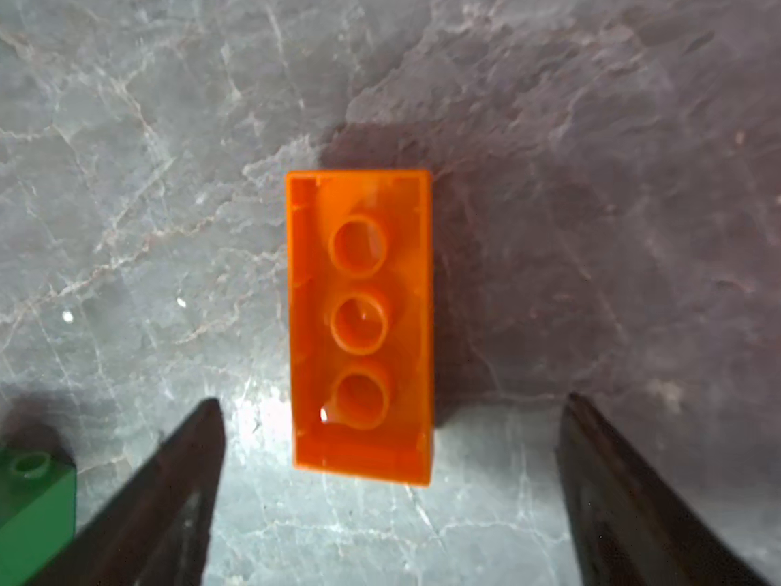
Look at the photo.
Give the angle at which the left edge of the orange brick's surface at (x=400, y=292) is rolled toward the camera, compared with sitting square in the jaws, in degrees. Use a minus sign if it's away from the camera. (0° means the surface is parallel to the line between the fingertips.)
-15
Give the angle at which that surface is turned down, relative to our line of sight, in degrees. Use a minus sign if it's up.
19
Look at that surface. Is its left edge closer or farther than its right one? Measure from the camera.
Farther
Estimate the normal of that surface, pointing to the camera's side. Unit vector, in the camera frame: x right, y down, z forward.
[-0.24, 0.31, -0.92]
